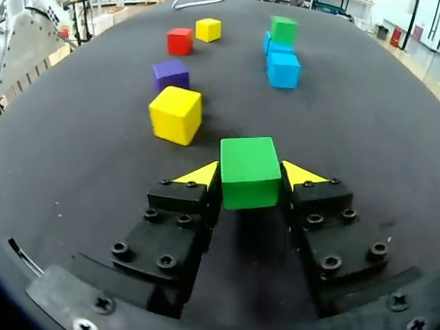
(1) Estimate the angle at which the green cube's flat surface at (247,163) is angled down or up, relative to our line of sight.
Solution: Up by 41°.
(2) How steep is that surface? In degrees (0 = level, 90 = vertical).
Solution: 7°.
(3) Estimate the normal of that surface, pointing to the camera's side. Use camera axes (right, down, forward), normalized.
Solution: x=-0.05, y=-0.66, z=-0.75
